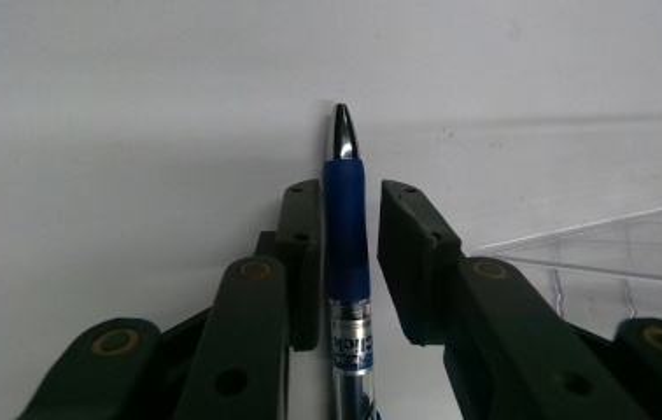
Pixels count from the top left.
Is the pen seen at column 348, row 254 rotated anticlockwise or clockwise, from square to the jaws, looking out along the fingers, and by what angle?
Anticlockwise by 2°.
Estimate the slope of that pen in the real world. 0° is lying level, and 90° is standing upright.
4°.
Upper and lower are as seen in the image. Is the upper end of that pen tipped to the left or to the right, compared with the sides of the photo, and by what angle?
To the left by 2°.
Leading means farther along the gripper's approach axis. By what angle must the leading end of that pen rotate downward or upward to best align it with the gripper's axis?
Turn it downward by 70°.
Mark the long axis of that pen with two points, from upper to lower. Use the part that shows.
column 341, row 104 and column 355, row 419
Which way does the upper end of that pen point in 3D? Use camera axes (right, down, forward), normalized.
x=-0.04, y=-1.00, z=0.04
